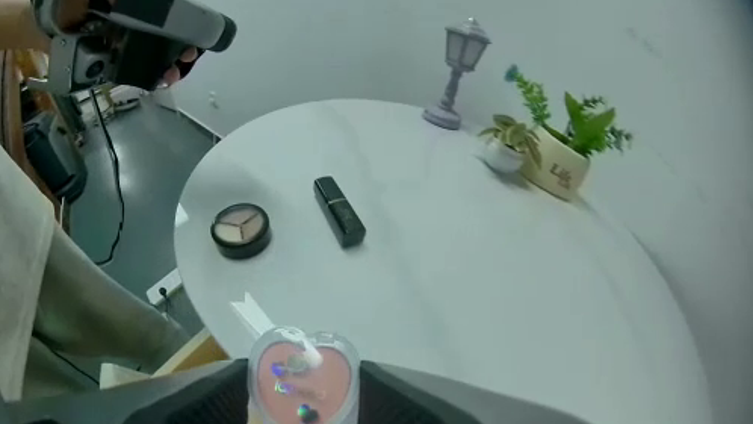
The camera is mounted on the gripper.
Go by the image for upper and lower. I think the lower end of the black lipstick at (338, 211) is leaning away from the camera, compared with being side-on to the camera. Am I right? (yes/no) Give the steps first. Ends: lower (357, 246); upper (318, 177)
Axis, upper to lower (right, down, forward): (0.48, 0.70, -0.53)
Result: No.
